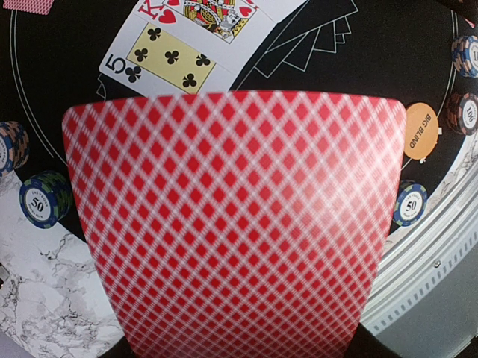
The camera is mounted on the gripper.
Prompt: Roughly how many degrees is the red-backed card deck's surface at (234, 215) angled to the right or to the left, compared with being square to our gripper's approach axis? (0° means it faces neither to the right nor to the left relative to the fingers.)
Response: right by 3°

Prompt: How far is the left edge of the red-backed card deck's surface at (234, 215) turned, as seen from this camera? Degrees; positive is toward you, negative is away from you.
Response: 1

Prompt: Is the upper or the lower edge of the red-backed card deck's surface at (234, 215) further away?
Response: lower

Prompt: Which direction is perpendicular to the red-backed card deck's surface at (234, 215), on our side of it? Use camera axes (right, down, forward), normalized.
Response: x=0.03, y=0.27, z=-0.96

